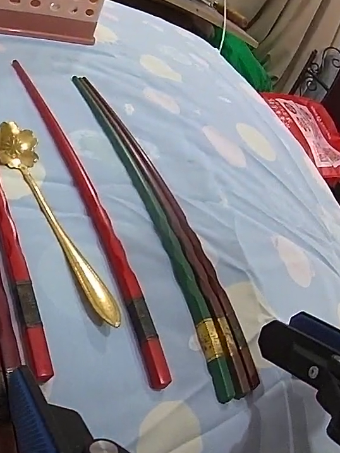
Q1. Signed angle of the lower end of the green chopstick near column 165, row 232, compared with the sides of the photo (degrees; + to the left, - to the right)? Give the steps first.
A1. Ends: lower column 228, row 401; upper column 72, row 76
Result: -26

